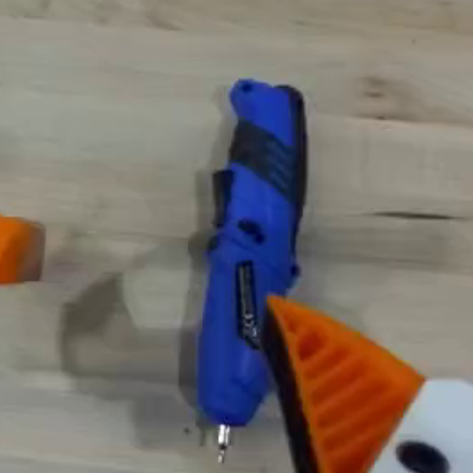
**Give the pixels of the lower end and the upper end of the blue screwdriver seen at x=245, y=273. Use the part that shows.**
x=213, y=460 and x=277, y=82

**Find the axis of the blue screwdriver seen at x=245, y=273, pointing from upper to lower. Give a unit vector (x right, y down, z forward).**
[-0.16, 0.98, -0.12]

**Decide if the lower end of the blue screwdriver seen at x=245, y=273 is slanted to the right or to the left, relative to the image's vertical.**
to the left

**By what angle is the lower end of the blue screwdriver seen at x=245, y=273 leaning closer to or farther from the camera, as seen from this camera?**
closer to the camera by 4 degrees

